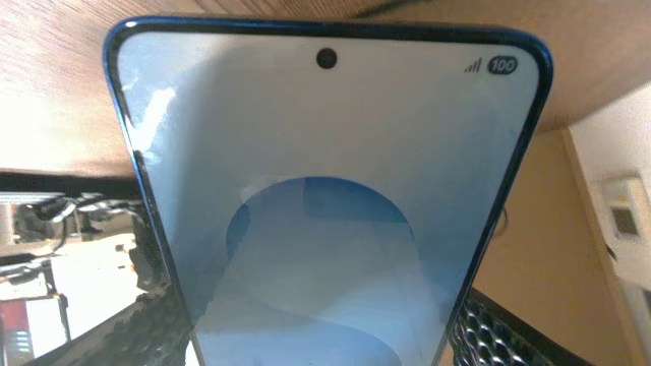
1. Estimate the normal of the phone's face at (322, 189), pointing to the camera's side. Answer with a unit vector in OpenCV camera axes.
x=-0.02, y=0.49, z=-0.87
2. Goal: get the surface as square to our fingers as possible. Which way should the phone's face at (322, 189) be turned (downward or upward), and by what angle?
turn it 3° up
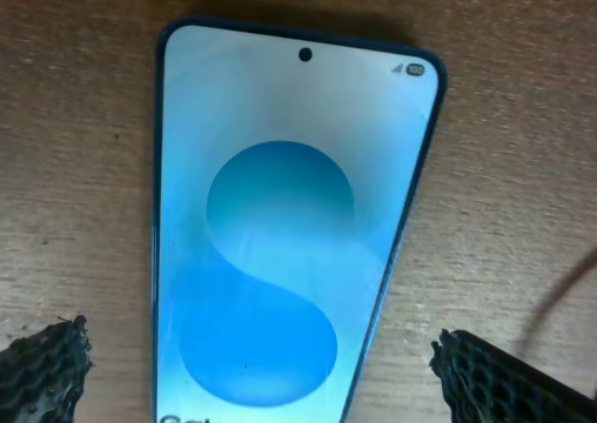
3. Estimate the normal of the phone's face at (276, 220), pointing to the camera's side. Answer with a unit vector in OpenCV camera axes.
x=0.07, y=0.39, z=-0.92
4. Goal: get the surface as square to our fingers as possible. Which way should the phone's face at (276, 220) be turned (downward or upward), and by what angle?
turn it 3° down
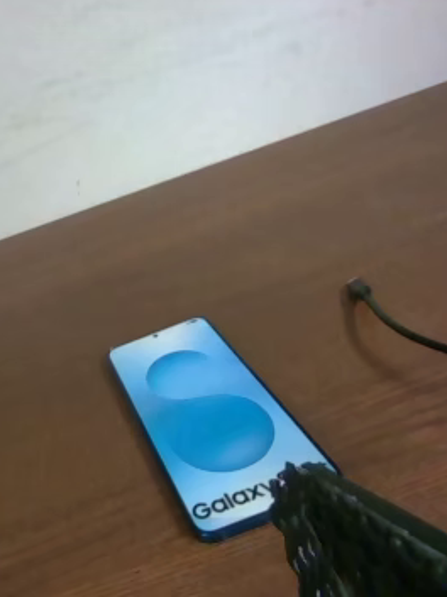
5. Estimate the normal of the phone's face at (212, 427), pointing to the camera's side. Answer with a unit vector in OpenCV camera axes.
x=-0.13, y=-0.81, z=-0.57
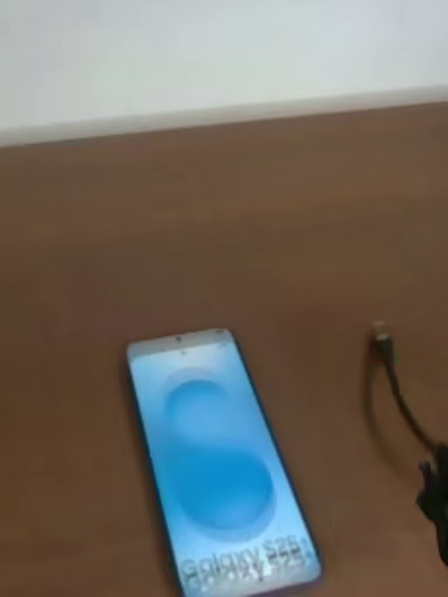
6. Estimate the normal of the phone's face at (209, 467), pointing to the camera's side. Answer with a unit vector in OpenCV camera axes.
x=0.09, y=-0.65, z=-0.76
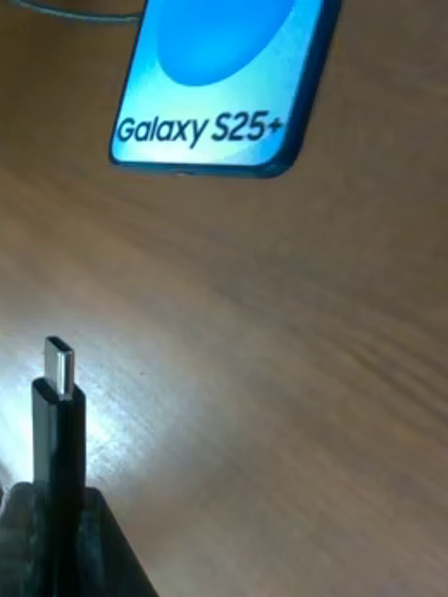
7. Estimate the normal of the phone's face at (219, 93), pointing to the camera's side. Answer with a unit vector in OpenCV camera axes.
x=-0.54, y=-0.11, z=-0.83
